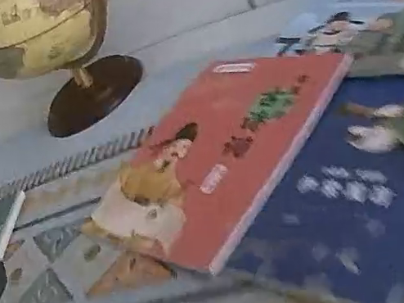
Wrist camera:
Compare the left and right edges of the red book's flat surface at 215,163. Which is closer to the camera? right
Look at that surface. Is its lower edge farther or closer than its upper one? closer
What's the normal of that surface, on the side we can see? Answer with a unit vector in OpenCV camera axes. (-0.48, -0.68, -0.55)
